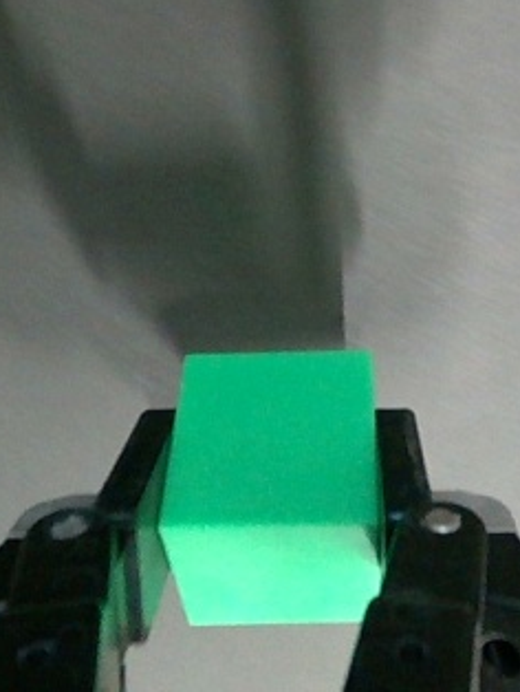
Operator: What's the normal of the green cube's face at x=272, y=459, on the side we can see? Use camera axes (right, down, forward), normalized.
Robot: [-0.05, -0.62, -0.78]
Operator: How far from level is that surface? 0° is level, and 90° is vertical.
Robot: 89 degrees.
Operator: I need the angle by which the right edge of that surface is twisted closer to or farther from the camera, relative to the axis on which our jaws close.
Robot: 1 degree farther.
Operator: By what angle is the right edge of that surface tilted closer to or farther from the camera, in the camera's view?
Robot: 3 degrees closer.
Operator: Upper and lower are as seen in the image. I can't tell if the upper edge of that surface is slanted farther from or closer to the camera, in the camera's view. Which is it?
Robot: Farther.
